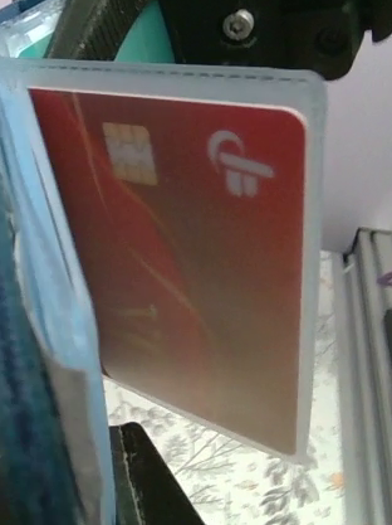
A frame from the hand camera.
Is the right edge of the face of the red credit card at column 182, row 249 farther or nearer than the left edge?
Nearer.
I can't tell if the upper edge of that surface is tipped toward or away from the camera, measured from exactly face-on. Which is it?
Toward the camera.
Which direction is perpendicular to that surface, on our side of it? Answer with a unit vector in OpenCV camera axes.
[-0.36, 0.55, -0.76]
